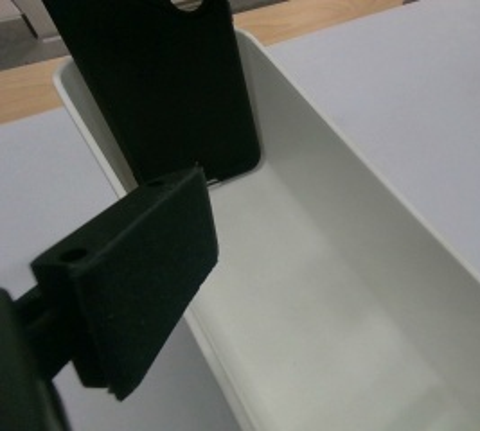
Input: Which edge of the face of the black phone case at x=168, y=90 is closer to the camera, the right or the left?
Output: left
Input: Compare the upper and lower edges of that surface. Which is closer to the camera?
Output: upper
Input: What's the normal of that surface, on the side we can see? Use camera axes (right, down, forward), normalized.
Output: (0.36, 0.56, -0.74)
